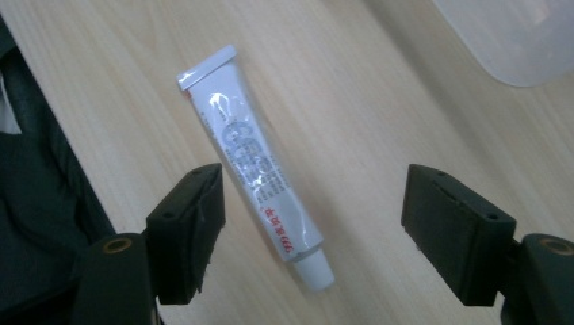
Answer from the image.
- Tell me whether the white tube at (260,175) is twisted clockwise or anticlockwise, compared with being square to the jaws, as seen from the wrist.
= Anticlockwise
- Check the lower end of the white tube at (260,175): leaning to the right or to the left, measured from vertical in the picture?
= To the right
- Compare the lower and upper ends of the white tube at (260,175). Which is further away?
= The upper end
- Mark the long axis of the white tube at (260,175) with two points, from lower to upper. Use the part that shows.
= (322,289) and (197,60)
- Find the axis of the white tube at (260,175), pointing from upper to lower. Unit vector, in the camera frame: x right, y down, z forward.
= (0.49, 0.85, -0.21)
